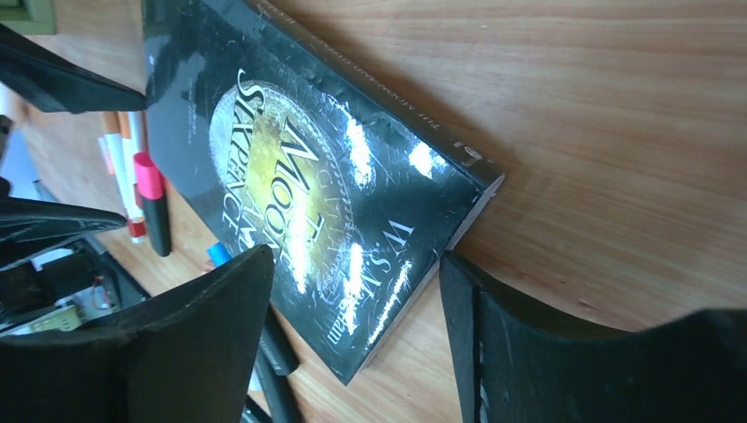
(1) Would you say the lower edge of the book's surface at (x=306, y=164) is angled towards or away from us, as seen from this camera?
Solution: Away
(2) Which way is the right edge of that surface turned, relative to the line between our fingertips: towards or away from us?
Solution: Towards
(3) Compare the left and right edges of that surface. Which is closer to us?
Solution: Right
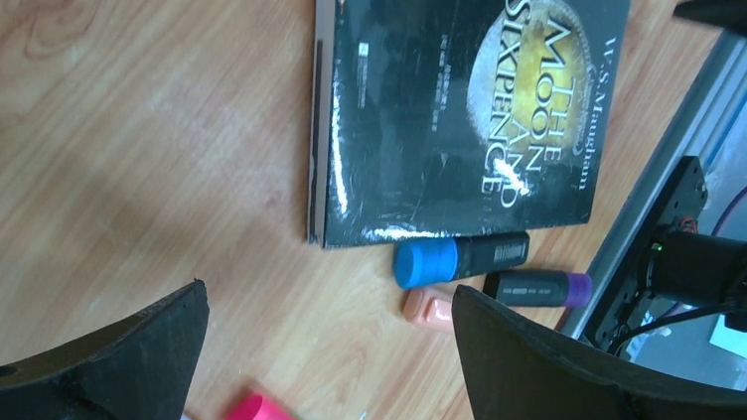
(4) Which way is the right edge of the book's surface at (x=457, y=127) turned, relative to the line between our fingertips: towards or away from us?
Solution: Away
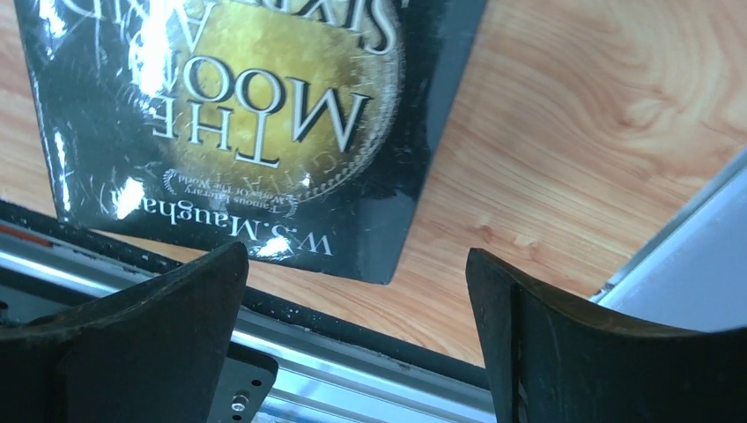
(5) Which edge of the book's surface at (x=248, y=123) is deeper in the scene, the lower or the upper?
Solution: Lower
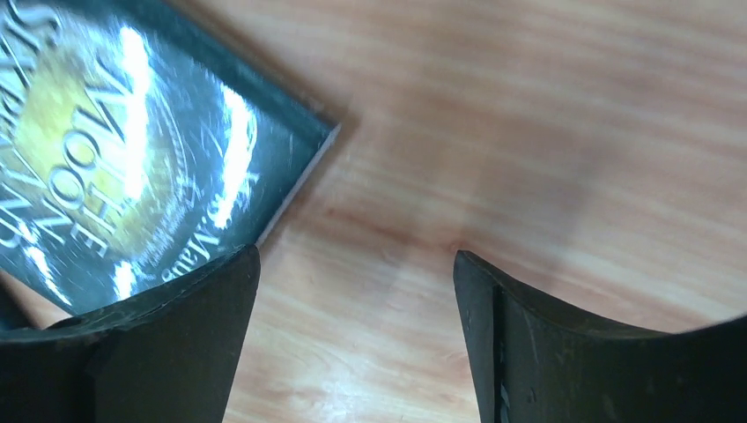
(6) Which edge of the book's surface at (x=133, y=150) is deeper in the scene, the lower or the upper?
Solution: Lower
